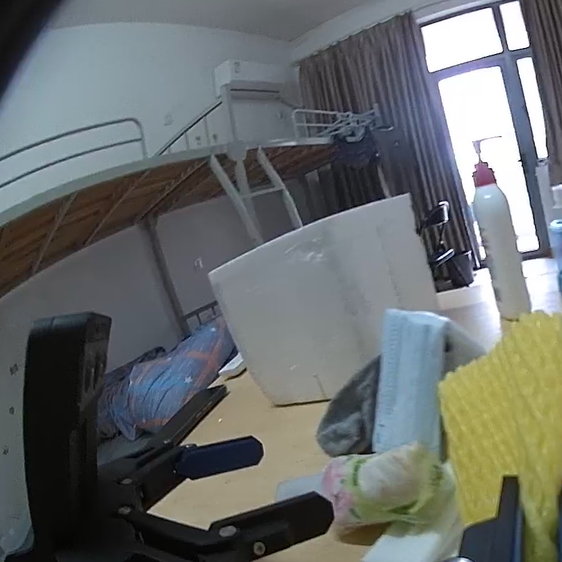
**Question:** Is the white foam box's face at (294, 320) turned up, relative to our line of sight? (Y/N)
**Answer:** N

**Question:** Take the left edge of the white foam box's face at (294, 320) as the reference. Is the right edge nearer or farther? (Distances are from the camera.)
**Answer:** nearer

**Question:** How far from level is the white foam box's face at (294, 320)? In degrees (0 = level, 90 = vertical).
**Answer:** 90 degrees

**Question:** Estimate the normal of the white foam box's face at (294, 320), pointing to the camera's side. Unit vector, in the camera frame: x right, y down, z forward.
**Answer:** (-0.61, 0.32, -0.73)

